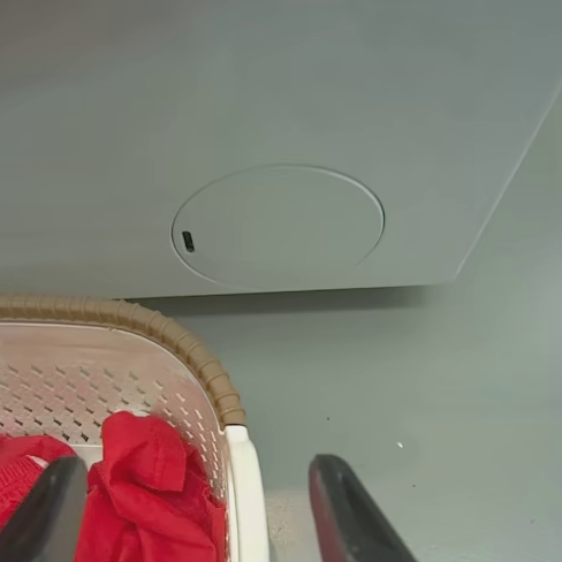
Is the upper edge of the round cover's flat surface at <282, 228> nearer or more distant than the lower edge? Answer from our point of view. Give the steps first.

Normal (right, down, forward): x=0.03, y=0.79, z=-0.61
Result: nearer

